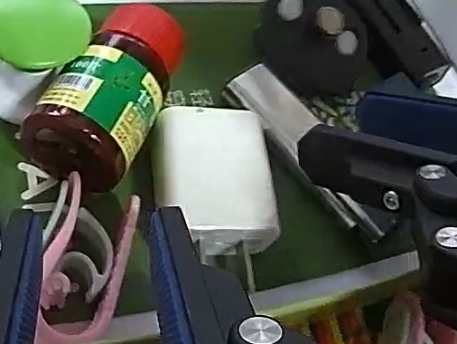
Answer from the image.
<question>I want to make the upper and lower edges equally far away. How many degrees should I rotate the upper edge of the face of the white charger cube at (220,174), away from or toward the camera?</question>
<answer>Turn it 30° toward the camera</answer>
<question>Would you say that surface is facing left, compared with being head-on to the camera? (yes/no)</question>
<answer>No</answer>
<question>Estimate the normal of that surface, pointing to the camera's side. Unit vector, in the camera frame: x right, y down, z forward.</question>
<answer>x=0.33, y=-0.47, z=-0.82</answer>
